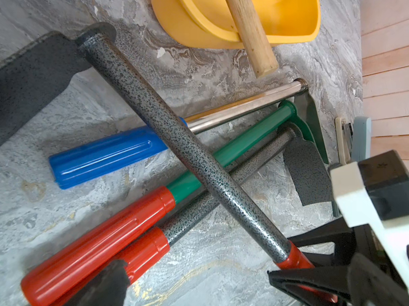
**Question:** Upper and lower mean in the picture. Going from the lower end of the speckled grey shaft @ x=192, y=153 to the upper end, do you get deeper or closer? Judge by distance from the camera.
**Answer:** Closer.

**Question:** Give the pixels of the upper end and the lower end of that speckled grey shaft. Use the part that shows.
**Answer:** x=87, y=37 and x=287, y=258

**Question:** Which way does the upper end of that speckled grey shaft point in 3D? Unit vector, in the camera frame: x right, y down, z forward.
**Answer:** (-0.68, -0.72, -0.14)

